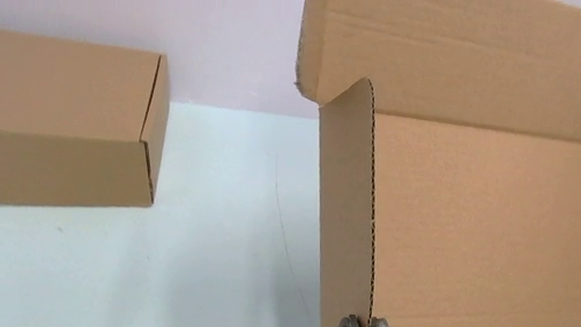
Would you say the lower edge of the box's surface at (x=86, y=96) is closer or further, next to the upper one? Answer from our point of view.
Closer
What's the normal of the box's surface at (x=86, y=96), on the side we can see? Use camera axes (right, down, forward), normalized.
(0.13, -0.85, -0.51)
